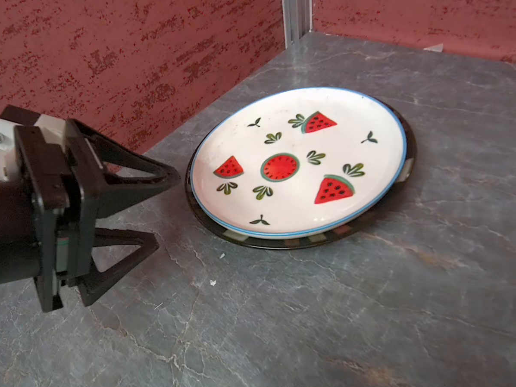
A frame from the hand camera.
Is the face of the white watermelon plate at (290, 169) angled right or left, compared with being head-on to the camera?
Left.
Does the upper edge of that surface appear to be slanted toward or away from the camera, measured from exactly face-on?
Away.
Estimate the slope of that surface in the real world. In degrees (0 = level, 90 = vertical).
1°.
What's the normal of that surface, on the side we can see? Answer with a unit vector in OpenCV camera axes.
[-0.17, -0.70, -0.70]
